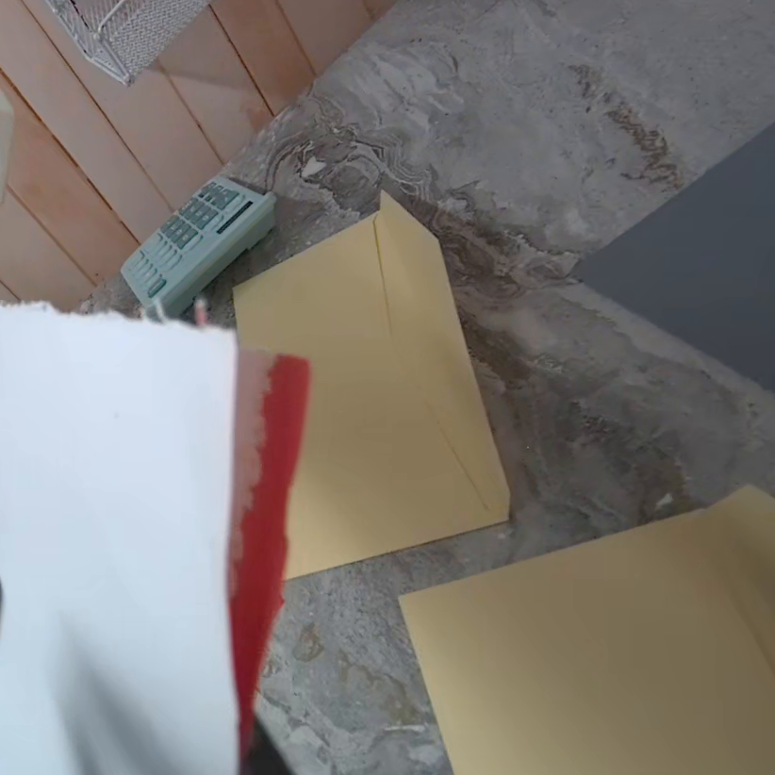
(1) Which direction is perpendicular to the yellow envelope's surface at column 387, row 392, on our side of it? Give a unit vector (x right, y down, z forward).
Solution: x=-0.35, y=-0.55, z=-0.76
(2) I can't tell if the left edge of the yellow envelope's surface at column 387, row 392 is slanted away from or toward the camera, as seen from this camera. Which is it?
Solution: away from the camera
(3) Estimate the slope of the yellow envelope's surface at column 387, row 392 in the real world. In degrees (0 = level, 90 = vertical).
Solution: 0 deg
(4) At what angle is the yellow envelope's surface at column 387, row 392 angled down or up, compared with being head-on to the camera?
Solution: up by 35 deg
